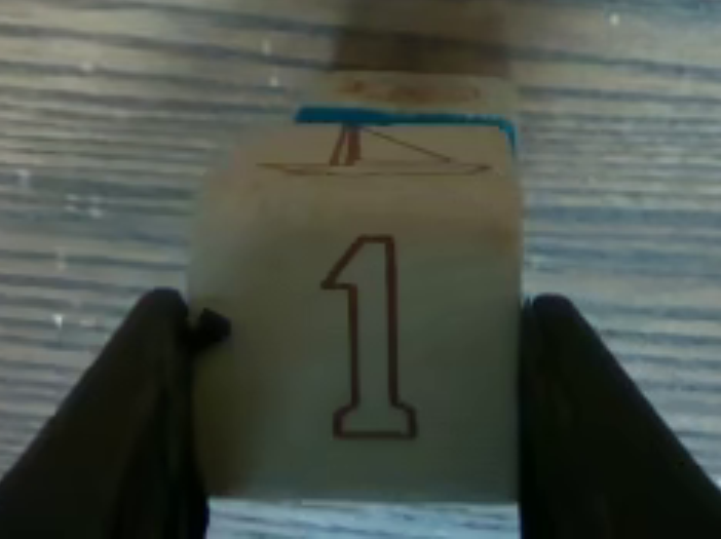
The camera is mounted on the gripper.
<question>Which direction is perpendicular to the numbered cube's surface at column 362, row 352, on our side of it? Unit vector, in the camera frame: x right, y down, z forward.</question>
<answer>x=-0.05, y=0.21, z=-0.98</answer>
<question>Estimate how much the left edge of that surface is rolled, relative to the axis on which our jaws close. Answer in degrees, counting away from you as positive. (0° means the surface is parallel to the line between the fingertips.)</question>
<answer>1</answer>
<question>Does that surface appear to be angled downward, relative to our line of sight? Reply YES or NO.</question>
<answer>YES</answer>
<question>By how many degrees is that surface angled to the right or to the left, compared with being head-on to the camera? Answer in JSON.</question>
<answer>{"direction": "left", "degrees": 3}</answer>
